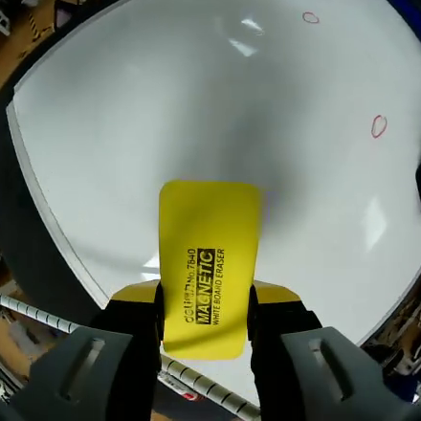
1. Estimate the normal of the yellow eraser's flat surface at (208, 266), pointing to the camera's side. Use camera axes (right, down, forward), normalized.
(0.03, 0.04, -1.00)
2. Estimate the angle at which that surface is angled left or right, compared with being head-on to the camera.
Right by 1 deg.
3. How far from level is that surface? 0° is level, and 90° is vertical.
4 deg.
